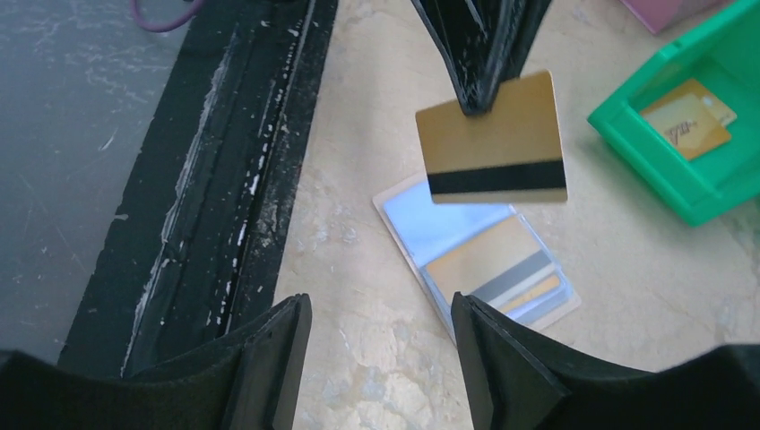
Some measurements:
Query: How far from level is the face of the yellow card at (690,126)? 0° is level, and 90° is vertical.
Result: 2°
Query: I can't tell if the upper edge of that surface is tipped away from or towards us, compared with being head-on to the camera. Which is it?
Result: Away from us
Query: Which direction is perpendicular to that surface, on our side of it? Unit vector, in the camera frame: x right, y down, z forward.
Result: (-0.04, -0.34, -0.94)
